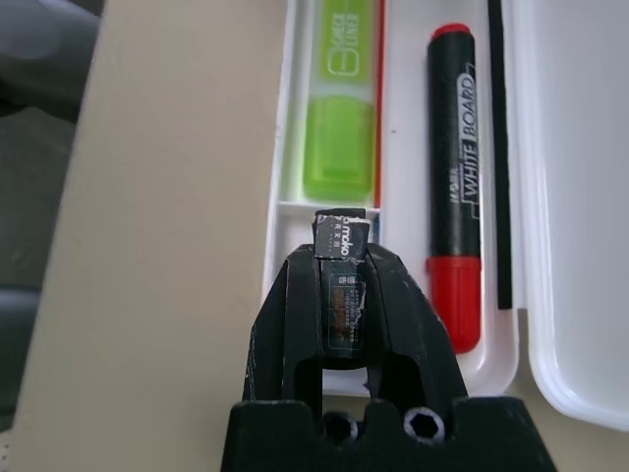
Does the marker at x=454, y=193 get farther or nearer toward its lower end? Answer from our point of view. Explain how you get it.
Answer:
Ends: lower x=454, y=352; upper x=453, y=23
Axis, upper to lower (right, down, forward): (-0.06, 0.98, -0.17)
Result: Nearer.
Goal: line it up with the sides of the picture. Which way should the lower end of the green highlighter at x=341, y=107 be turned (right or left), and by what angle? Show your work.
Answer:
Ends: lower x=335, y=201; upper x=347, y=0
Result: Turn it right by 3°.
